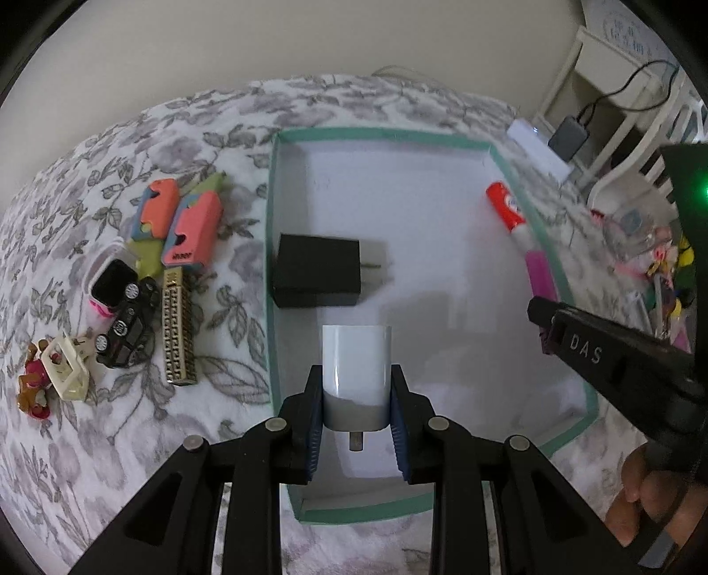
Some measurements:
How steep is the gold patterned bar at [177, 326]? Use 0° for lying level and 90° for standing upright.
0°
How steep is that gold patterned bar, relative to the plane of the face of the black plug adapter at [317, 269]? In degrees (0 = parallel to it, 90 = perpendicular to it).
2°
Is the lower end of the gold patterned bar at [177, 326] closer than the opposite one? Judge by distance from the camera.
yes
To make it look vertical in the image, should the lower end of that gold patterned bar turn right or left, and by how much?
turn it 1° left
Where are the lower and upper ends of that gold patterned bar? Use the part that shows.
[181, 386] and [178, 267]
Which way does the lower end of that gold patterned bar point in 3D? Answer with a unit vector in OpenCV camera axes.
x=0.24, y=0.89, z=-0.38
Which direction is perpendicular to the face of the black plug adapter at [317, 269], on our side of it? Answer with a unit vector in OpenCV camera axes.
x=0.18, y=-0.39, z=-0.90
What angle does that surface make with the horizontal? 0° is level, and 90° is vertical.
5°
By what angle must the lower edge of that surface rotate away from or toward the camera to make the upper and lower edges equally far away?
turn it 27° away from the camera
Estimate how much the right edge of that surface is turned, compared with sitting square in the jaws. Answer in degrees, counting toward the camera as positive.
-9
